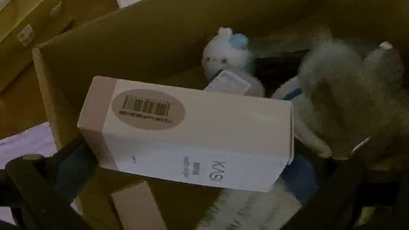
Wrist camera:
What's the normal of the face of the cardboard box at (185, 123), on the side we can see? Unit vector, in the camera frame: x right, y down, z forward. (0.05, -0.46, -0.88)
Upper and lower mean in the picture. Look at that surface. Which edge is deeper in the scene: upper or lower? The upper edge
